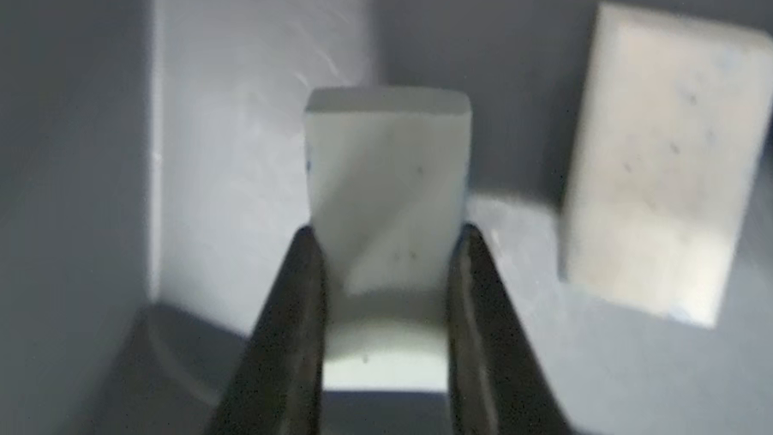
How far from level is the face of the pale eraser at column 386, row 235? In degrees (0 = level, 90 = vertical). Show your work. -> Normal (right, down, forward): (-0.05, 0.57, -0.82)
Up: (-0.22, 0.60, -0.77)
Result: 10°
